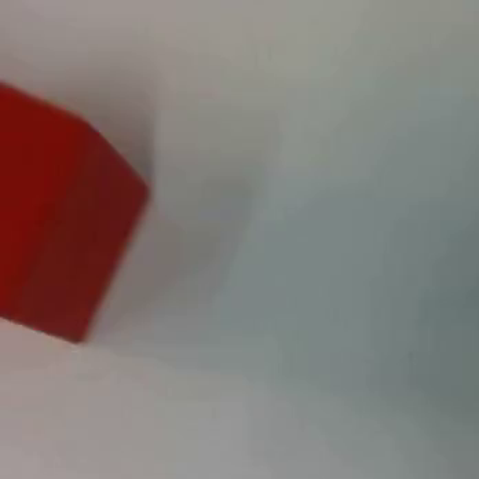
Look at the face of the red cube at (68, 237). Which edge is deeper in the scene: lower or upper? lower
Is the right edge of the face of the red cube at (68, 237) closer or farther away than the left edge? farther away
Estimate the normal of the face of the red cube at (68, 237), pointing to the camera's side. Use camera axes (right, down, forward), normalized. (0.89, 0.40, -0.24)
